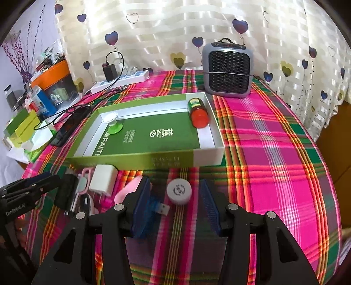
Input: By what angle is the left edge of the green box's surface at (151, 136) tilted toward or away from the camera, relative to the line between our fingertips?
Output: 7° away from the camera.
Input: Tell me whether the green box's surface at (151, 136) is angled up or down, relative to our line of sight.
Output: Up.
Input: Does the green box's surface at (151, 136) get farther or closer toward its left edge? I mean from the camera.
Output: Farther.
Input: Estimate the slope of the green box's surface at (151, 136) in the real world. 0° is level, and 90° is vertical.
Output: 1°.
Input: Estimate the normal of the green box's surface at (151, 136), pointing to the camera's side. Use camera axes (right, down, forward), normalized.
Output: [-0.11, -0.69, -0.72]
